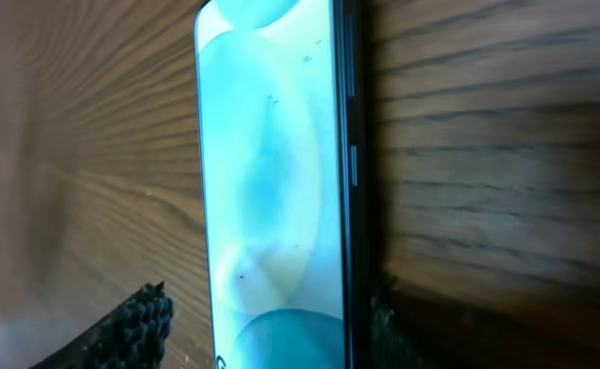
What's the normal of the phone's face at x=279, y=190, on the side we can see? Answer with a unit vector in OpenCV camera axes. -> (-0.61, 0.07, -0.79)
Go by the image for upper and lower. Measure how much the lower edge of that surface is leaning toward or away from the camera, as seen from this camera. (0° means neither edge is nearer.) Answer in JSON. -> {"direction": "away", "degrees": 7}
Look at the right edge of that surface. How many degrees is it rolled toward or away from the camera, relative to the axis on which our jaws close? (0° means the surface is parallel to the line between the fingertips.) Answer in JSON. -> {"direction": "toward", "degrees": 42}
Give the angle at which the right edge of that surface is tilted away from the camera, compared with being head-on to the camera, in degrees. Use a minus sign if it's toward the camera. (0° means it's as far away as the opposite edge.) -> -41
